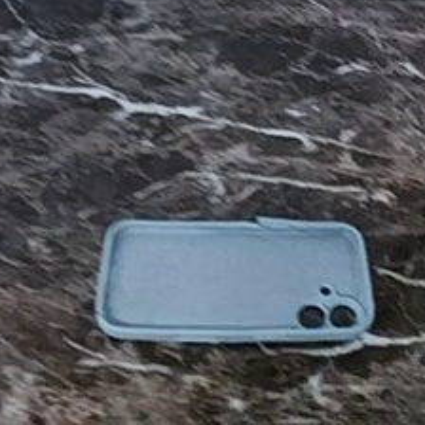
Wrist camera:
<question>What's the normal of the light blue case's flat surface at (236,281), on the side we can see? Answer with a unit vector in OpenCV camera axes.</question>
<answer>x=0.03, y=-0.56, z=-0.83</answer>
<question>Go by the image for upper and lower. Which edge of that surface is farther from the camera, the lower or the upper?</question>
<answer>Upper.</answer>
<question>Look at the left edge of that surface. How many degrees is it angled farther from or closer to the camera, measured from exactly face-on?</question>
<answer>Closer by 4 deg.</answer>
